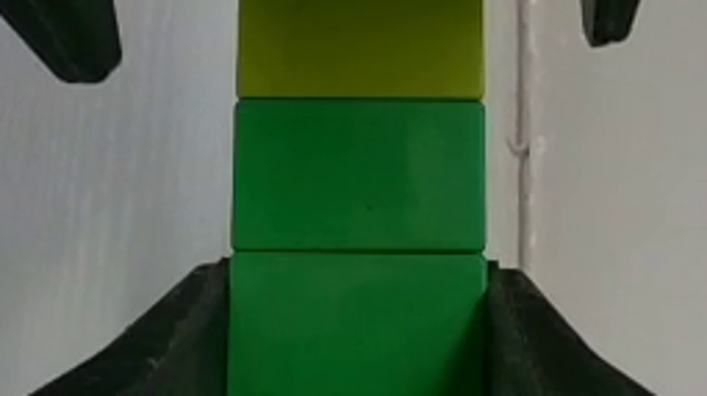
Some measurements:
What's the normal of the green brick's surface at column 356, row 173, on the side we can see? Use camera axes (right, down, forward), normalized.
(-0.02, -0.15, -0.99)
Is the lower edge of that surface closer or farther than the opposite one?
closer
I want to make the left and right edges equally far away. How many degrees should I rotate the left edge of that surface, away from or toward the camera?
turn it 1 degree toward the camera
